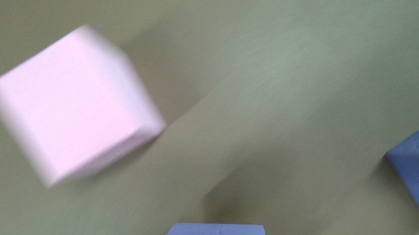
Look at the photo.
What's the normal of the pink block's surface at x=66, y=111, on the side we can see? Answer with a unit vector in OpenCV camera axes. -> [-0.05, -0.02, -1.00]
